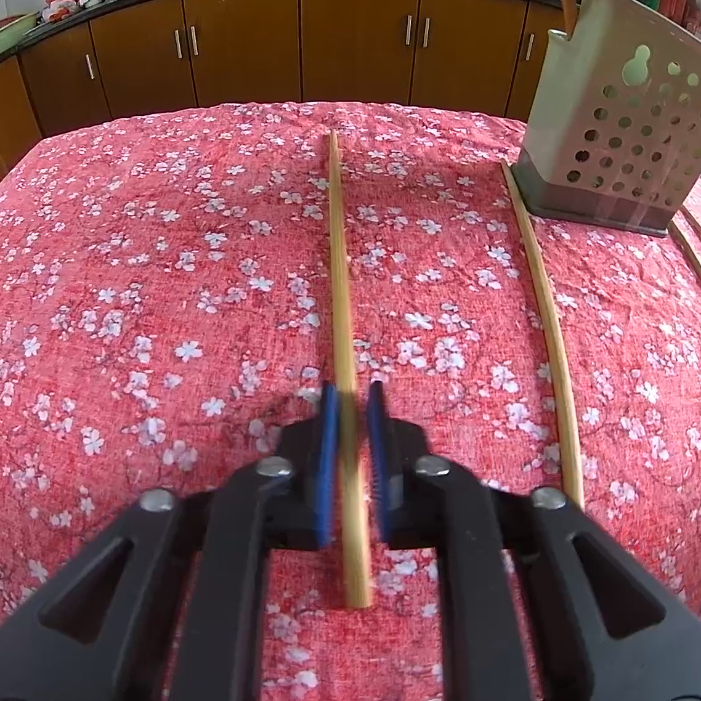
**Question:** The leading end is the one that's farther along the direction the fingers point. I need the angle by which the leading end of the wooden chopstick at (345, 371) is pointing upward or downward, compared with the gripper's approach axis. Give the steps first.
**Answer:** Ends: upper (332, 130); lower (360, 607)
Axis, lower to upper (right, down, forward): x=-0.06, y=-0.85, z=0.52
Fingers: x=-0.01, y=-0.38, z=0.92
Result: 36° upward

